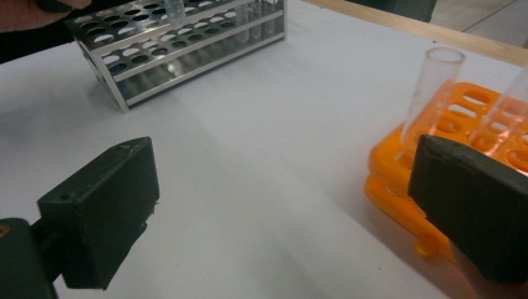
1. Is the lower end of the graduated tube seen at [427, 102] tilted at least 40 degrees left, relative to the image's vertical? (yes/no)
No
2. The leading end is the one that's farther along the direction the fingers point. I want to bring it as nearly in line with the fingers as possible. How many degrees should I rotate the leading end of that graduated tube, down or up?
Turn it up by 60 degrees
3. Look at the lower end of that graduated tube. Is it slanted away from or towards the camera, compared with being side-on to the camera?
Away
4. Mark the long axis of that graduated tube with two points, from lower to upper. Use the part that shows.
[405, 151] and [451, 48]
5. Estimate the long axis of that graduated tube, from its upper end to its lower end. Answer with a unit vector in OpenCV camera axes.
[0.09, 0.66, 0.74]
